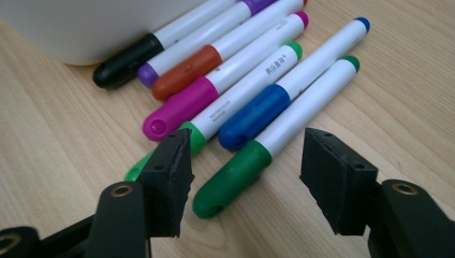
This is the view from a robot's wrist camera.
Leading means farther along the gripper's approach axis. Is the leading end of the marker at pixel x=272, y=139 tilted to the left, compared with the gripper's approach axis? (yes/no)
No
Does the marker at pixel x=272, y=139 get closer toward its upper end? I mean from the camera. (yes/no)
No
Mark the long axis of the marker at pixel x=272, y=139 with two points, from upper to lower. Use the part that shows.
x=354, y=57 and x=197, y=215
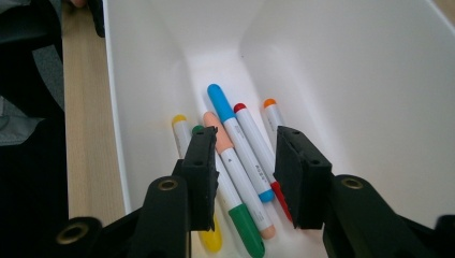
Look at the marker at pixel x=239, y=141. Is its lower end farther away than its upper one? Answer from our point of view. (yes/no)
No
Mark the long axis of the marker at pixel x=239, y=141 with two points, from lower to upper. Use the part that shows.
x=269, y=201 and x=211, y=84
